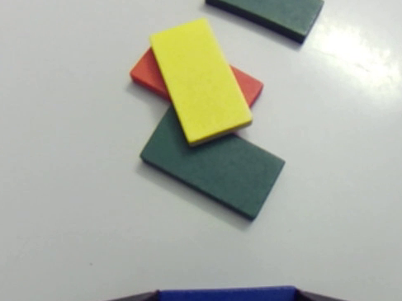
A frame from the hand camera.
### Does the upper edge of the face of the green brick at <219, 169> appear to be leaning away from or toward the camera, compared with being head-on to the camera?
Away

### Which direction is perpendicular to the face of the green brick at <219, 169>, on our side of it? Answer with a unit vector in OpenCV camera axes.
(-0.03, -0.27, -0.96)

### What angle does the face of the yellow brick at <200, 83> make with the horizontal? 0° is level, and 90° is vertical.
1 deg

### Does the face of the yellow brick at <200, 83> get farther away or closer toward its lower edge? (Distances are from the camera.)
Closer

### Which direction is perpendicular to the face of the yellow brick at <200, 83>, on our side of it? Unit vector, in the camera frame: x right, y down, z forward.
(-0.05, -0.27, -0.96)

